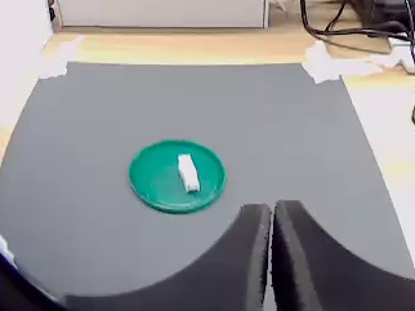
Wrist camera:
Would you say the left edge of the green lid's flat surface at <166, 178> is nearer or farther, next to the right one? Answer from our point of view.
farther
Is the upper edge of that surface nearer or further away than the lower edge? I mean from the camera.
further away
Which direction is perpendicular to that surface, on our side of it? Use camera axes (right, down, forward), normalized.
[-0.08, -0.65, -0.76]
